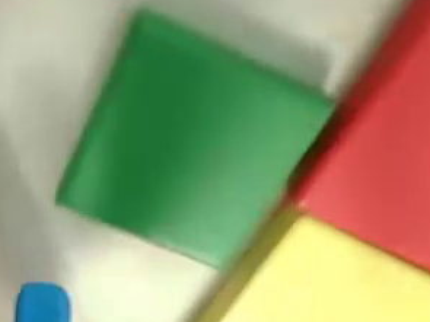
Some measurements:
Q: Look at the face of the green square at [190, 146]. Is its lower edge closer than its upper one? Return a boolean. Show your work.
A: Normal (right, down, forward): [0.10, 0.34, -0.93]
Result: False
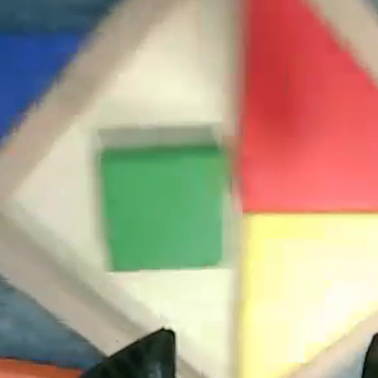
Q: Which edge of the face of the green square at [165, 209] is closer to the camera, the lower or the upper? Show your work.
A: Normal (right, down, forward): [-0.07, 0.32, -0.94]
Result: The upper edge.
